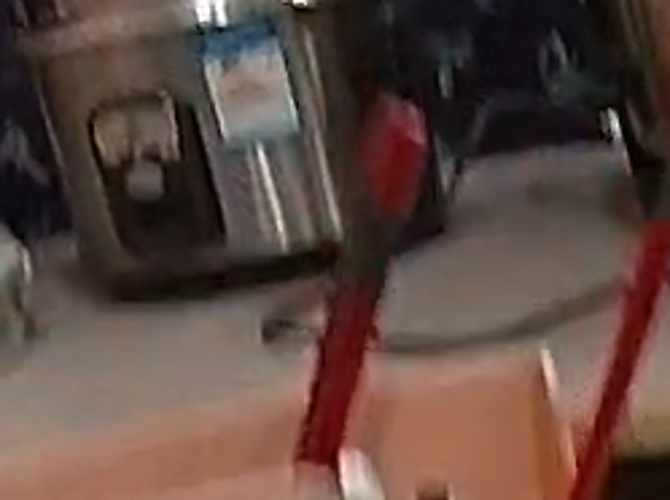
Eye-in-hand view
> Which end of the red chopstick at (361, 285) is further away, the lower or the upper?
lower
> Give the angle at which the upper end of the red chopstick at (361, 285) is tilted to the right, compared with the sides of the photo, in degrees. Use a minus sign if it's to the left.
15
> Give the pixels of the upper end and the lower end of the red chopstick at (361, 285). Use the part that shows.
(411, 100) and (310, 472)
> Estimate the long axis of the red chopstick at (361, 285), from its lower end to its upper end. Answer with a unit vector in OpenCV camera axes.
(0.24, -0.93, -0.26)
